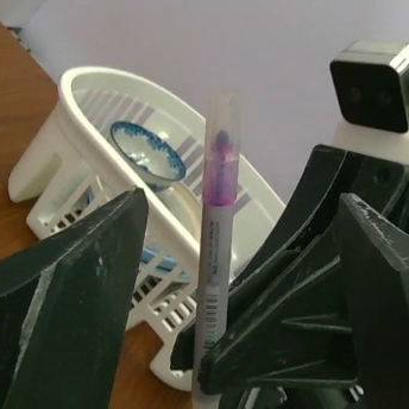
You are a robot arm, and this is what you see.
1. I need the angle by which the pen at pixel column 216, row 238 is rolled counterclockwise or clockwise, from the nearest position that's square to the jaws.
7° CW
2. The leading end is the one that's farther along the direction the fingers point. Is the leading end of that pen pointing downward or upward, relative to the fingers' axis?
up
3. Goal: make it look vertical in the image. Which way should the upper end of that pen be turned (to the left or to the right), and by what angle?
turn it 5° left
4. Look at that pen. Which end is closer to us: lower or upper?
upper
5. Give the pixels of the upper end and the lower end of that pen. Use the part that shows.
column 228, row 91 and column 201, row 408
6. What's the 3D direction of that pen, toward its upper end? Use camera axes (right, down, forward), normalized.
[0.07, -0.95, -0.30]
